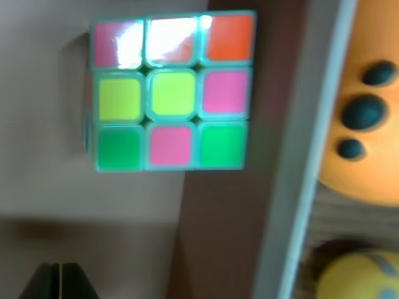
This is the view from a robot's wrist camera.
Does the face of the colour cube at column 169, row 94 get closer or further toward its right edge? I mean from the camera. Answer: Further
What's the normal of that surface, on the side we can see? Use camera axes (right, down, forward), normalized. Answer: x=0.35, y=0.22, z=-0.91
